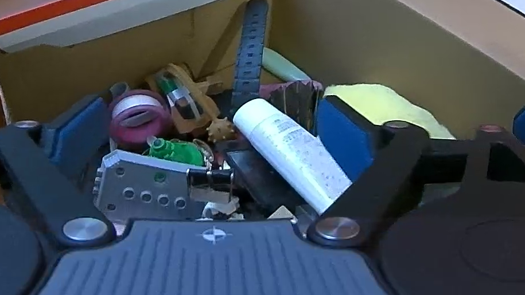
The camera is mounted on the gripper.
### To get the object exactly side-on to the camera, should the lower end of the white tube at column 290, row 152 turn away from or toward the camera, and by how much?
turn it 42 degrees away from the camera

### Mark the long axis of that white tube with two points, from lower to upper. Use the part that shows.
column 335, row 201 and column 244, row 103

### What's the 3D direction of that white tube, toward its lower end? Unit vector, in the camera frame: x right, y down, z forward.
x=0.46, y=0.56, z=-0.69

